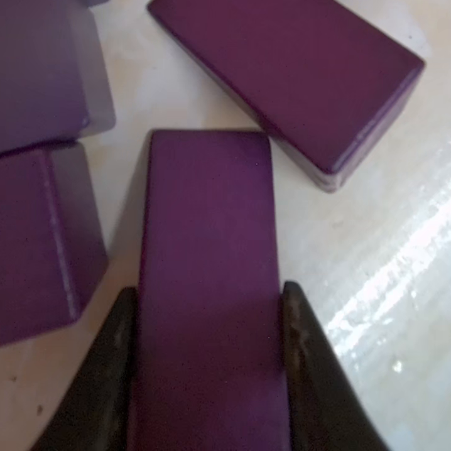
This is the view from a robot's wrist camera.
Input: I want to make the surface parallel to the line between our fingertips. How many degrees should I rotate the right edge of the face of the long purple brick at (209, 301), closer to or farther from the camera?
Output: turn it 1 degree farther from the camera
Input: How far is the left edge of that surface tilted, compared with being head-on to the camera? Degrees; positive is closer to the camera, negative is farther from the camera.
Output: 0
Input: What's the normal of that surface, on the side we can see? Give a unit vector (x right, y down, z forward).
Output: x=0.04, y=-0.06, z=-1.00
